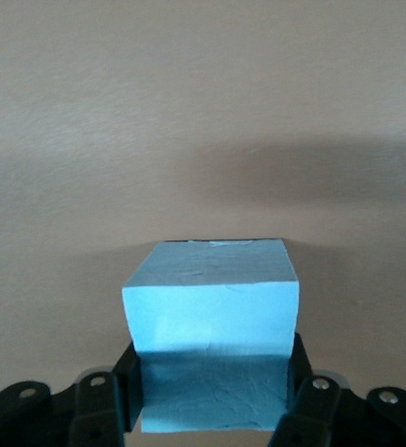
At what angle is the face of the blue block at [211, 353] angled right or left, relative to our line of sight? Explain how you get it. Normal (right, down, forward): (-0.08, 0.25, -0.96)
Result: left by 4°
